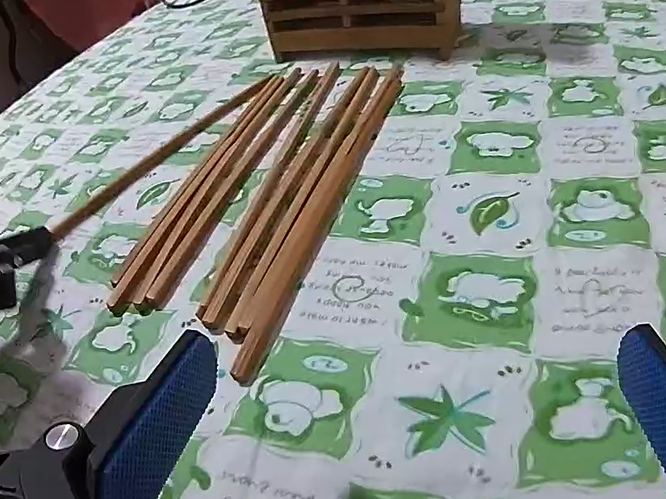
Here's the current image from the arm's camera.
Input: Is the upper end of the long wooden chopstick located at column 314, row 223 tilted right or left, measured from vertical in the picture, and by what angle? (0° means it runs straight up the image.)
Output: 28° right.
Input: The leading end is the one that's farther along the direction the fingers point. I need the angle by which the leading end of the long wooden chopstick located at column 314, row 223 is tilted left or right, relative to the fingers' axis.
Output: 15° right.
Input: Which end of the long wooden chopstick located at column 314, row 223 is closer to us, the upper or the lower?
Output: The lower end.
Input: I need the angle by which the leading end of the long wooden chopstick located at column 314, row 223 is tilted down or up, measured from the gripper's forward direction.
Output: 28° up.
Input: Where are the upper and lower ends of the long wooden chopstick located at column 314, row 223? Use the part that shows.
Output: column 401, row 68 and column 235, row 380
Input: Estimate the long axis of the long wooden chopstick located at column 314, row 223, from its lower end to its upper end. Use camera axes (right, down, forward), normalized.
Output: x=0.35, y=-0.73, z=0.59
